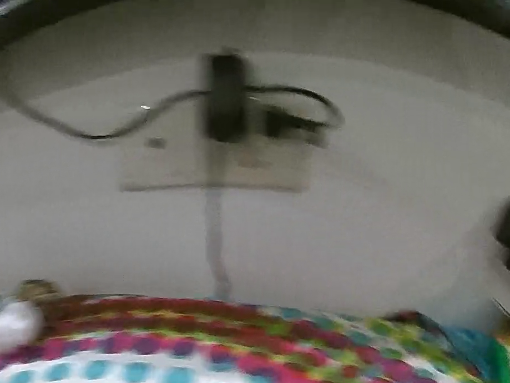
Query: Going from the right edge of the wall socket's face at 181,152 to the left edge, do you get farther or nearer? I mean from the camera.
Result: farther
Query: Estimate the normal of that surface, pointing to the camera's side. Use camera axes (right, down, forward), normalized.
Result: [-0.12, 0.18, -0.98]
